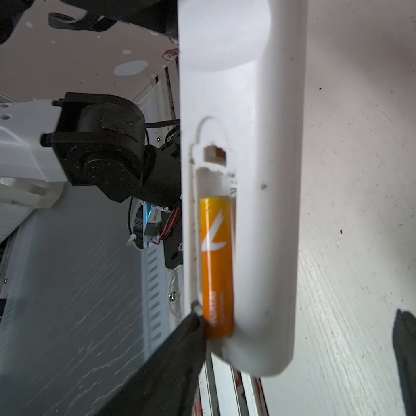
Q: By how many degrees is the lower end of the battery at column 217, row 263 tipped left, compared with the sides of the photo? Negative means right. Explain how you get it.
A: Ends: lower column 219, row 338; upper column 215, row 196
Result: -2
